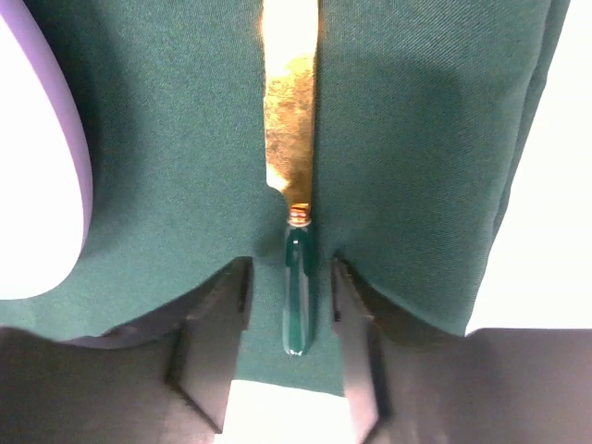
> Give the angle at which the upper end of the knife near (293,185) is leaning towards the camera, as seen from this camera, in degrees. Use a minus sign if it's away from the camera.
31
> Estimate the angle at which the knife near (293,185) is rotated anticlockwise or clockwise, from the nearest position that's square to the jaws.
1° anticlockwise
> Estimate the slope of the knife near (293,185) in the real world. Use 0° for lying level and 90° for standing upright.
6°
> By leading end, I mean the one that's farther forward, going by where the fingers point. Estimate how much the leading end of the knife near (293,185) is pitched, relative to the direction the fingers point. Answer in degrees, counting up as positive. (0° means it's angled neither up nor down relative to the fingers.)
70
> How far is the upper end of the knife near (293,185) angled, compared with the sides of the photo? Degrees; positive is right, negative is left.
-2
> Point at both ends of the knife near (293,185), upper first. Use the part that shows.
(286,0) and (300,355)
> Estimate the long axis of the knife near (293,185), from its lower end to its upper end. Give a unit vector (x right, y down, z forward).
x=-0.03, y=-0.86, z=-0.50
